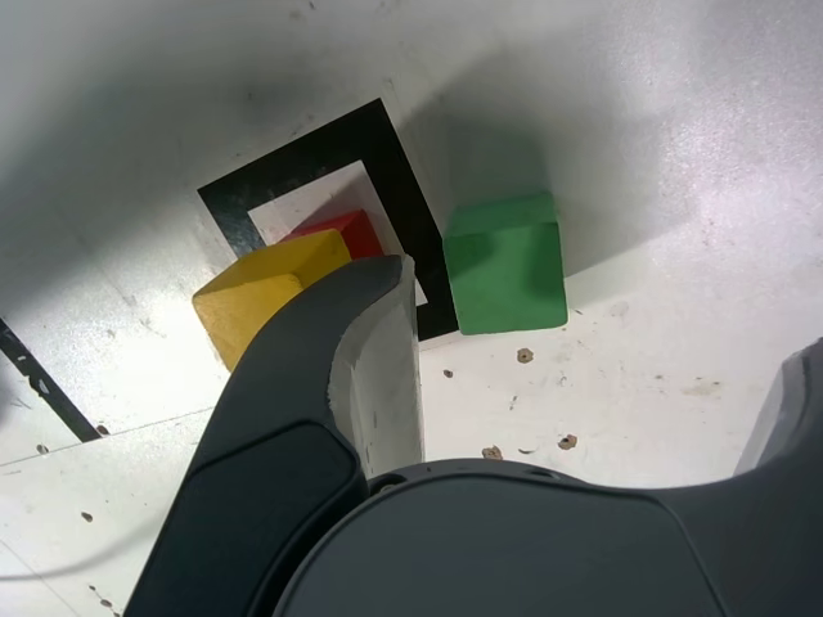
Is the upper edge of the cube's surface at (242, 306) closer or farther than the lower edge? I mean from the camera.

closer

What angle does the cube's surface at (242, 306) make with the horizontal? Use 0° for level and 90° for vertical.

4°

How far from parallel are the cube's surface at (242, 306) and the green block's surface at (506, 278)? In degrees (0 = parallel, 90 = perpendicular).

3°

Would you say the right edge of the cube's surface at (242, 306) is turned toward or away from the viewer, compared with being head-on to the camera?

toward

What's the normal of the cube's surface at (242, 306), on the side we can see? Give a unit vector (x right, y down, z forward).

x=-0.24, y=0.41, z=-0.88

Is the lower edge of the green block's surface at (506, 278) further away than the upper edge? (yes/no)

yes

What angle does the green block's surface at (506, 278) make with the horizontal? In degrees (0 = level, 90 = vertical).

4°

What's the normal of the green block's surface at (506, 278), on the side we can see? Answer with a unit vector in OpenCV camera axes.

x=-0.27, y=0.45, z=-0.85

